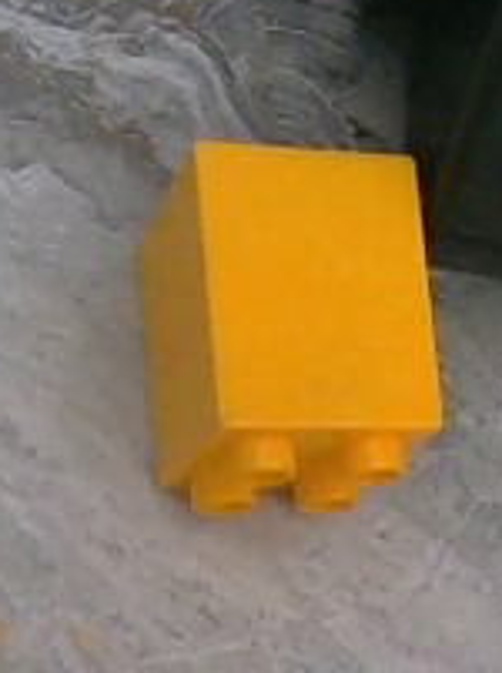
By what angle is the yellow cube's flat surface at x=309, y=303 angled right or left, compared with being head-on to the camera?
21 degrees right

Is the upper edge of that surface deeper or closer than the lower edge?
deeper

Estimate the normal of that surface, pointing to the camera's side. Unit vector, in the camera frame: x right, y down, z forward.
[0.29, -0.35, -0.89]

